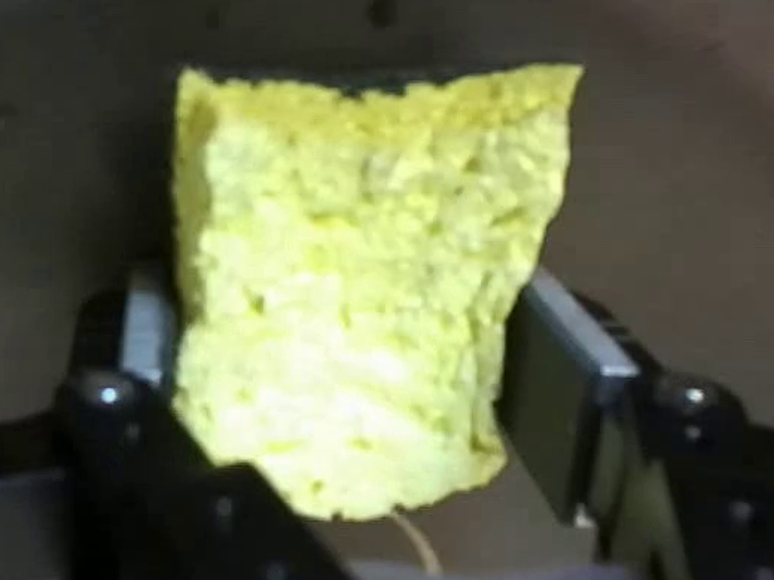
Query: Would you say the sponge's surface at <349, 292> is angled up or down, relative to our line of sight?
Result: Down
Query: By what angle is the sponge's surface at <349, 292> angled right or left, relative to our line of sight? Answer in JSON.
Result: {"direction": "right", "degrees": 19}
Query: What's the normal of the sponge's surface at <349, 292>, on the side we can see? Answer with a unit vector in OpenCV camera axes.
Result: x=0.33, y=0.36, z=-0.88
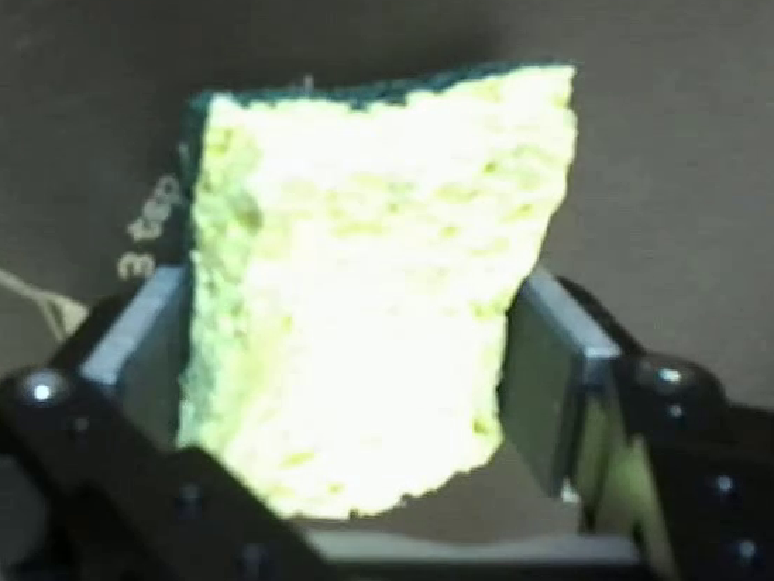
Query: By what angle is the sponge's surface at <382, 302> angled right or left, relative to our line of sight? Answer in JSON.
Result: {"direction": "right", "degrees": 27}
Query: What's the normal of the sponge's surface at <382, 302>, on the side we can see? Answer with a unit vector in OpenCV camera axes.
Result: x=0.41, y=0.43, z=-0.81
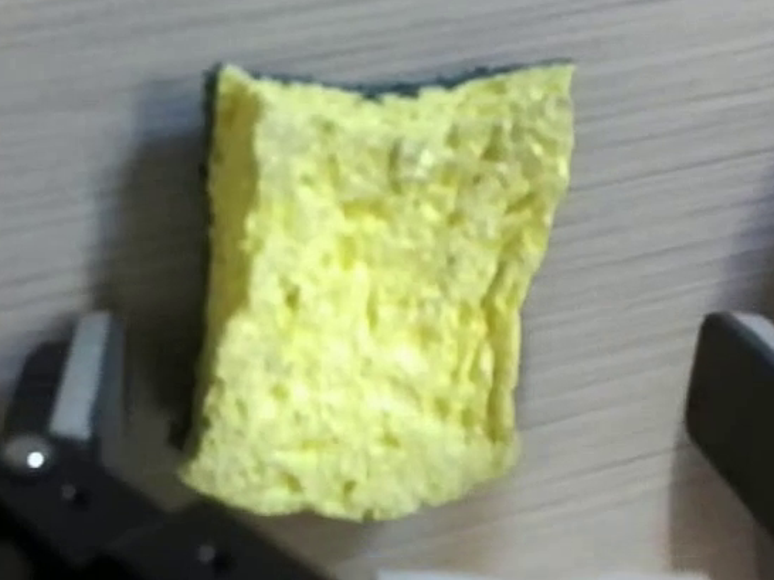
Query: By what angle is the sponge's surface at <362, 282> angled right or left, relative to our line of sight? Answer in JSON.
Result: {"direction": "right", "degrees": 23}
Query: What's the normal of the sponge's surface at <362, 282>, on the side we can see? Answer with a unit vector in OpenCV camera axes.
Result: x=0.40, y=0.25, z=-0.88
